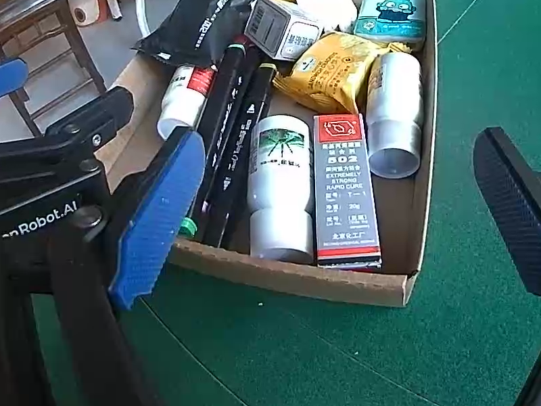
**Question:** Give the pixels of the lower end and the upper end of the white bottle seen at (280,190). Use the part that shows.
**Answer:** (282,264) and (280,115)

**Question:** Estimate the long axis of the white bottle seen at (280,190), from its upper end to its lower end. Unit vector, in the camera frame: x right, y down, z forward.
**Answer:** x=-0.01, y=0.90, z=-0.44

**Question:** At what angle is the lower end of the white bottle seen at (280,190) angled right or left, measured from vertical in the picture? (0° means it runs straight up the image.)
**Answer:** 1° right

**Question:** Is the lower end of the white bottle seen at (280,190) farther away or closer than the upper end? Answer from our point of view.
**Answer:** closer

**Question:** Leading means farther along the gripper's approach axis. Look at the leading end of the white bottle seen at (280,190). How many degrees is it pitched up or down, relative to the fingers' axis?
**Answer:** 24° up

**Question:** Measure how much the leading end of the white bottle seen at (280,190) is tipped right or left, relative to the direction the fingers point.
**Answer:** 5° left

